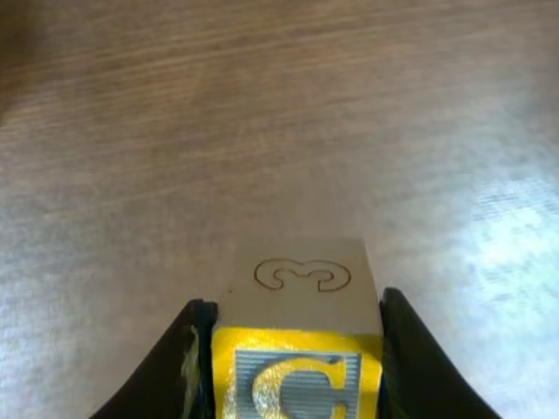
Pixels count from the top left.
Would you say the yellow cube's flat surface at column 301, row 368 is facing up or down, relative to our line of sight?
down

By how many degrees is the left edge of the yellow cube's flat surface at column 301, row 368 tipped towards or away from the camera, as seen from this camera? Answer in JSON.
{"direction": "none", "degrees": 0}

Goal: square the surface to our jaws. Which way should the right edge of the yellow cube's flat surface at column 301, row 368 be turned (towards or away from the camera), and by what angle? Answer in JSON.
{"turn": "away", "degrees": 2}

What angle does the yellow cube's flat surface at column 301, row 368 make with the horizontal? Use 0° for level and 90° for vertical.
8 degrees

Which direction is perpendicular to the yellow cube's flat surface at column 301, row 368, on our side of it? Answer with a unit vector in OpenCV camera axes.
(-0.04, 0.39, -0.92)

